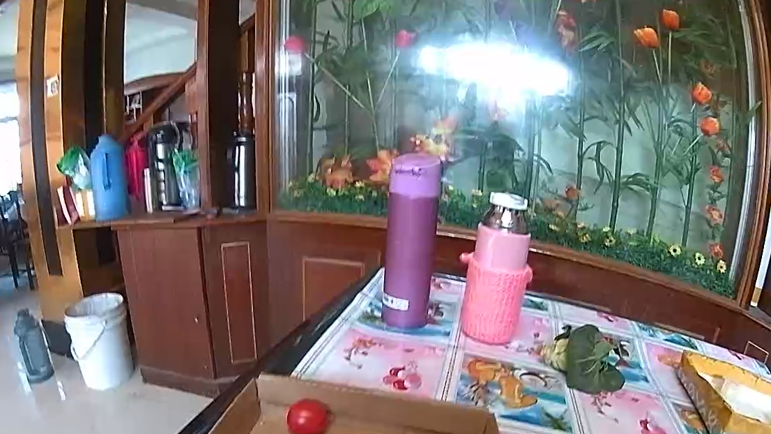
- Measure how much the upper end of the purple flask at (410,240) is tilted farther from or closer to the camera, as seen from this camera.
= 12 degrees closer to the camera.
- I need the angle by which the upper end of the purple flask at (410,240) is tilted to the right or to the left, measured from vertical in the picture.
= 6 degrees to the right.
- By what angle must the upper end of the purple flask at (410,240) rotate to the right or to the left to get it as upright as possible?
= 0 degrees.
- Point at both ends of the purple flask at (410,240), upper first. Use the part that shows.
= (418,153) and (400,328)
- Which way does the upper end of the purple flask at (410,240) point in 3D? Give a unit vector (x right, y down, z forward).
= [0.09, -0.99, -0.14]
